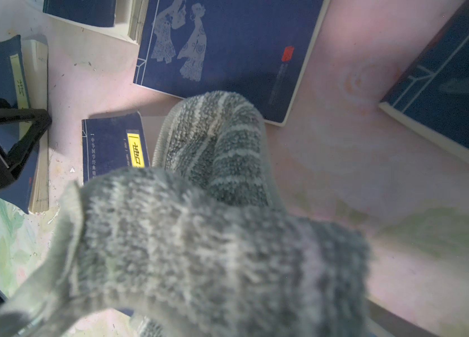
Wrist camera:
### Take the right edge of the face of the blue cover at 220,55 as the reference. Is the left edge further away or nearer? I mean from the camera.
further away

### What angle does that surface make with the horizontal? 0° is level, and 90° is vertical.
2°

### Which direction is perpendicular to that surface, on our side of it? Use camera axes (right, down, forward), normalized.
[-0.21, 0.13, -0.97]

